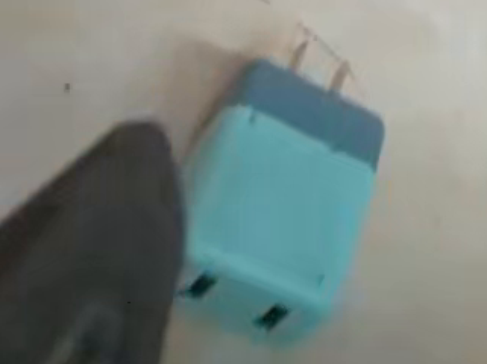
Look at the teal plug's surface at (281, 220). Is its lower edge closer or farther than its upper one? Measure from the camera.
Closer
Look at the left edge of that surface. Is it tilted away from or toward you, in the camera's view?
Toward
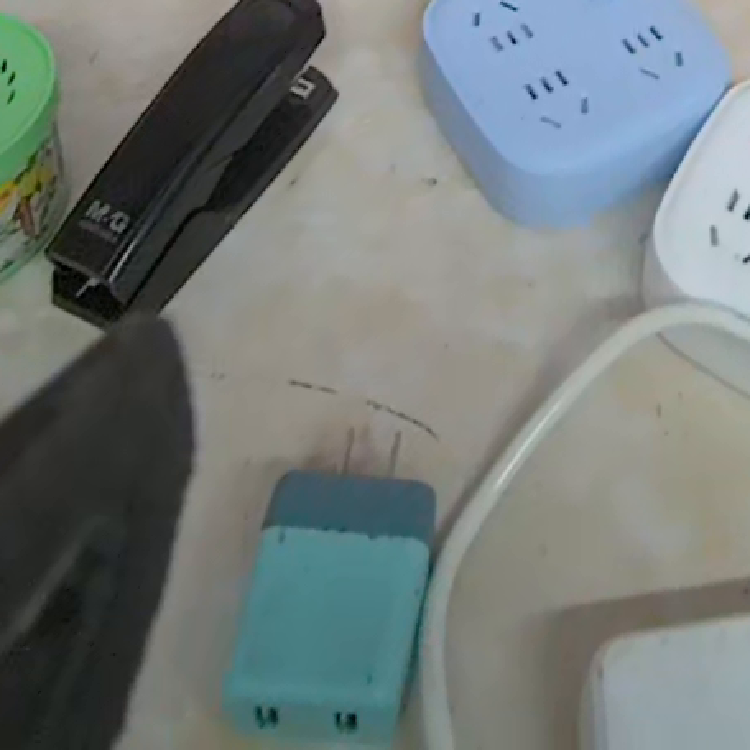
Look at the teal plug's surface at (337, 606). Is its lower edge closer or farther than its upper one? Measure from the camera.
Closer
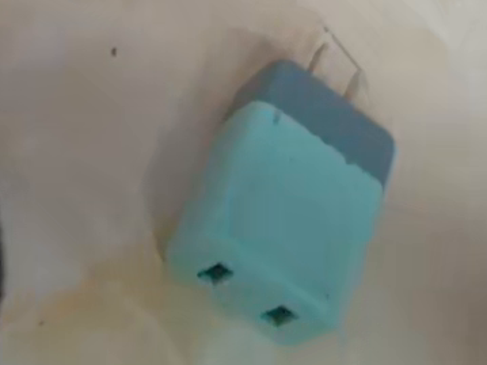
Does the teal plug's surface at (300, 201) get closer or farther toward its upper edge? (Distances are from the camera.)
Farther
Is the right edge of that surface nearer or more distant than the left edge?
More distant
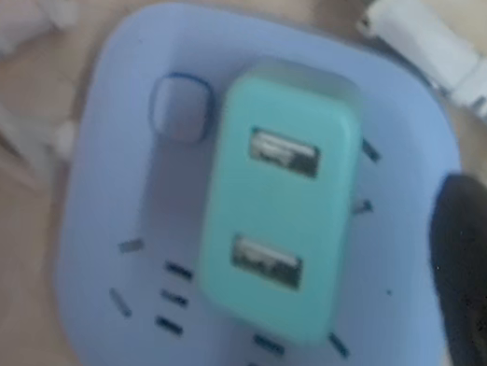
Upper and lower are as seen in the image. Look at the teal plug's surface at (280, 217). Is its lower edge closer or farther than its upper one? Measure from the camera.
Farther
